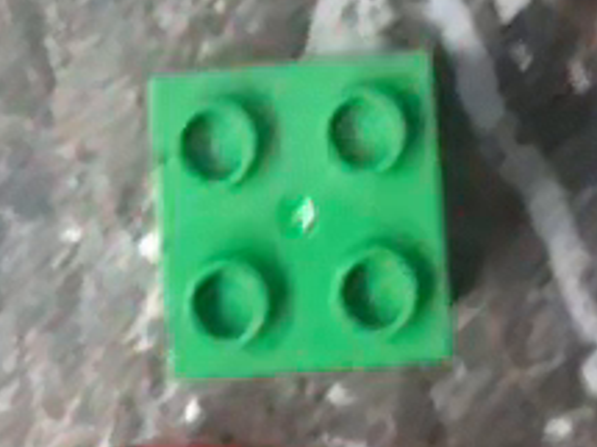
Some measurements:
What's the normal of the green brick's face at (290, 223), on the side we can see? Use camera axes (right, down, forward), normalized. [-0.02, 0.11, -0.99]
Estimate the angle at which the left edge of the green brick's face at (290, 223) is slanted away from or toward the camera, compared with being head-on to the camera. 2° away from the camera.
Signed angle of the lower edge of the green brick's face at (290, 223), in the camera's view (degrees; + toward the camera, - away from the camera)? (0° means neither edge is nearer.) -6
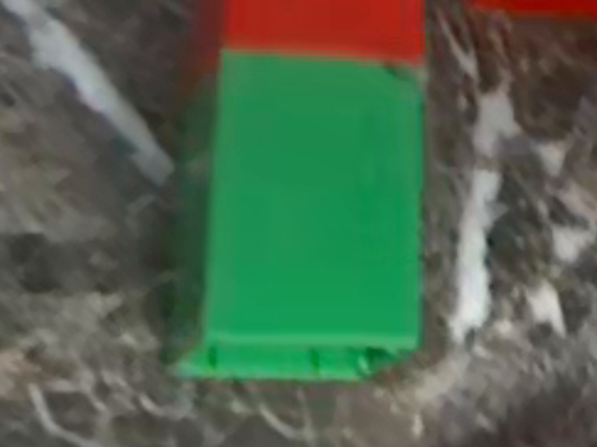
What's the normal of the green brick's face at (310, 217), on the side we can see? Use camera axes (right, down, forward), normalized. [0.21, -0.19, -0.96]
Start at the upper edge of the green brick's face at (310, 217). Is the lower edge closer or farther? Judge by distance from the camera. Closer.
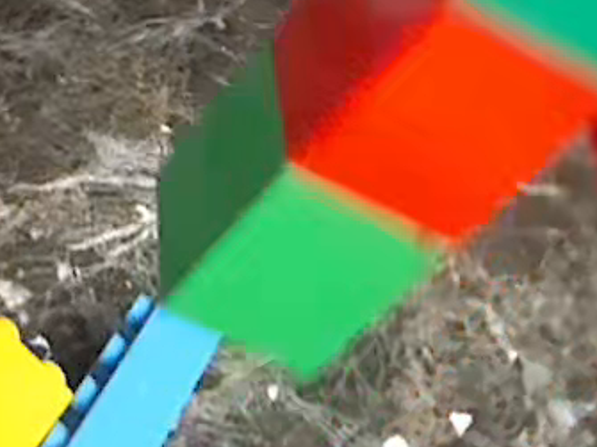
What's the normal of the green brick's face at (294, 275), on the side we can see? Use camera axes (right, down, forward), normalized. [0.04, 0.73, -0.68]
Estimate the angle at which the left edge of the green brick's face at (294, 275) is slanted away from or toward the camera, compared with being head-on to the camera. 3° toward the camera.
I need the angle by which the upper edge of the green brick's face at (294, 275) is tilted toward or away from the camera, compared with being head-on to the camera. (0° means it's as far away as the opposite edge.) 49° toward the camera.
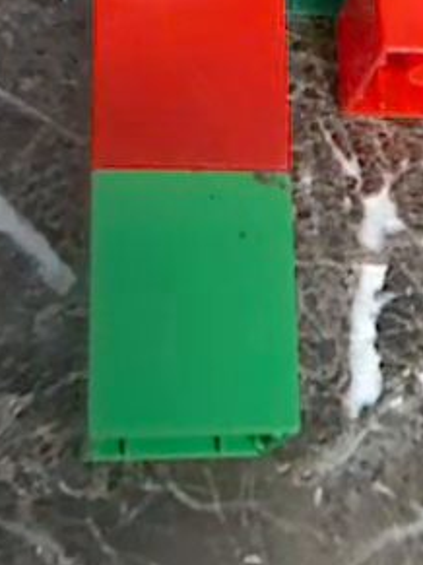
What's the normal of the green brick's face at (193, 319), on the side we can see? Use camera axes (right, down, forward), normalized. [0.13, -0.22, -0.97]
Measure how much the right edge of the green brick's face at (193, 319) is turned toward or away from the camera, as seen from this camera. 7° away from the camera.
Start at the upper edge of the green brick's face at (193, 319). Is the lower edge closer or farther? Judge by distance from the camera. Closer.
